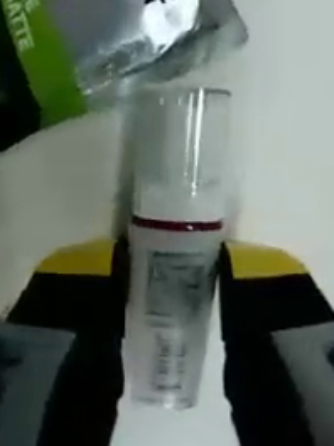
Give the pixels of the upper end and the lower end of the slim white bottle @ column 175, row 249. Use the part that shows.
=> column 191, row 85 and column 157, row 407
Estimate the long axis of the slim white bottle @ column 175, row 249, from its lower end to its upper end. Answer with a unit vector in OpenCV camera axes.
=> [0.09, -0.95, -0.30]
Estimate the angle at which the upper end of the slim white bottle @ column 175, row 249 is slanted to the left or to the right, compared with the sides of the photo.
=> right by 6°
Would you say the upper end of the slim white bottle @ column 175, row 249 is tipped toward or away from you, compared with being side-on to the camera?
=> toward
